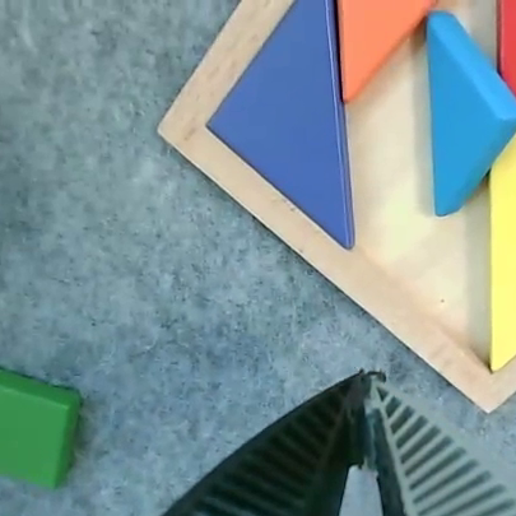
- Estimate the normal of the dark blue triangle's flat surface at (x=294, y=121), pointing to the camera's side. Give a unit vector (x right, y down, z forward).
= x=-0.33, y=0.27, z=-0.90
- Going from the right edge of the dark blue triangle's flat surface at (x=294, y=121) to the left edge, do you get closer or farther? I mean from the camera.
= farther
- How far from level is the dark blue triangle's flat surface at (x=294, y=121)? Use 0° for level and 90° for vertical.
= 2 degrees
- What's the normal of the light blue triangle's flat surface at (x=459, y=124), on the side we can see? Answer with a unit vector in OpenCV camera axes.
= x=-0.90, y=0.24, z=-0.36
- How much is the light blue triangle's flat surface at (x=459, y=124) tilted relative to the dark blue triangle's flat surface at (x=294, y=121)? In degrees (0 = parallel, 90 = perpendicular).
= 46 degrees
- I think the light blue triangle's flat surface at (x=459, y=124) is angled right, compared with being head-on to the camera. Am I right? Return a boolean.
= false
